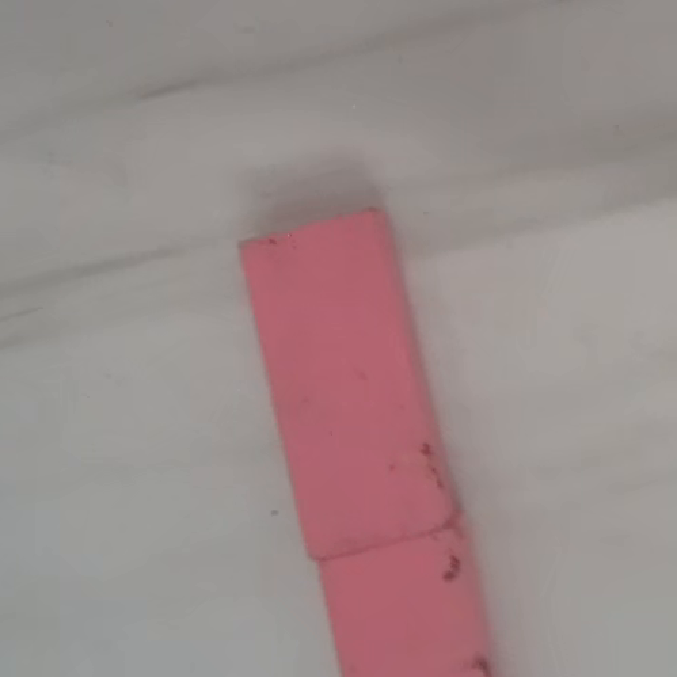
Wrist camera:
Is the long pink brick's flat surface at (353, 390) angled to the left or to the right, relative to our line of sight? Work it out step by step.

Normal (right, down, forward): [-0.19, 0.05, -0.98]
Result: left

